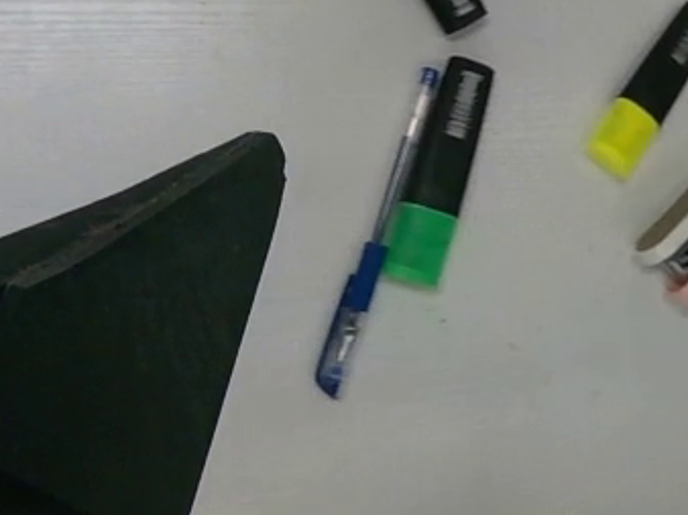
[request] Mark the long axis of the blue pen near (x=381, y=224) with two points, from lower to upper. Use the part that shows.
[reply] (x=324, y=395) and (x=434, y=69)
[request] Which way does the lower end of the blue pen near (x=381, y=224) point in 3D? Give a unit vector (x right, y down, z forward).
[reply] (-0.31, 0.95, -0.08)
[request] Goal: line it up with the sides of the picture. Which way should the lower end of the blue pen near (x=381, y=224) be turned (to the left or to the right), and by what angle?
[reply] Turn it right by 19°
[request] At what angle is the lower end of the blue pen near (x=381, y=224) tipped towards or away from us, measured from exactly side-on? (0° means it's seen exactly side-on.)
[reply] Towards by 7°
